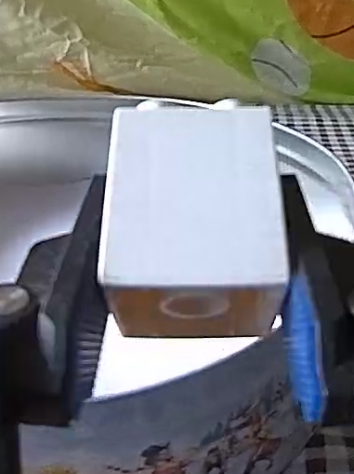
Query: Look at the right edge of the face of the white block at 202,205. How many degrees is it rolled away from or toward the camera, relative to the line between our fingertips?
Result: 2 degrees toward
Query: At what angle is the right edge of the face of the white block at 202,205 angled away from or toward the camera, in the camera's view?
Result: 0 degrees
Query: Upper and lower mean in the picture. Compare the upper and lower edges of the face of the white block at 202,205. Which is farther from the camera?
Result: Upper
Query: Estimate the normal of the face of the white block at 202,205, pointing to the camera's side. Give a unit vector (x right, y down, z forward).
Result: (-0.04, -0.44, -0.89)
